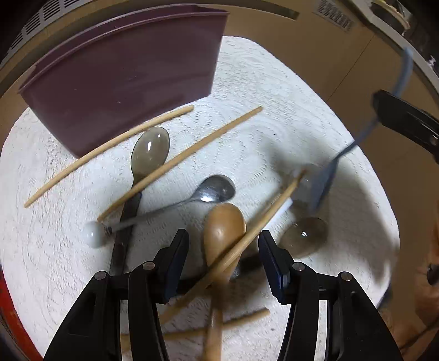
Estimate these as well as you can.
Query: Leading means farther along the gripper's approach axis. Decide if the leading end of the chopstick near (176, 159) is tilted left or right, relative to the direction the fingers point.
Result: right
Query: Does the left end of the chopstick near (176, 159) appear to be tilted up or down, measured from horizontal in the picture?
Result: down
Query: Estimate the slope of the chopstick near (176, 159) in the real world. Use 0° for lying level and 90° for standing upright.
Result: 2°
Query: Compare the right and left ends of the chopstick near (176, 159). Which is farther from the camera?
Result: right
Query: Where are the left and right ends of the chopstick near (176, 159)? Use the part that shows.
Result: (98, 221) and (262, 107)
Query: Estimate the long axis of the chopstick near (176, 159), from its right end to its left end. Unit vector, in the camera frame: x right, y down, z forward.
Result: x=-0.72, y=0.58, z=-0.39
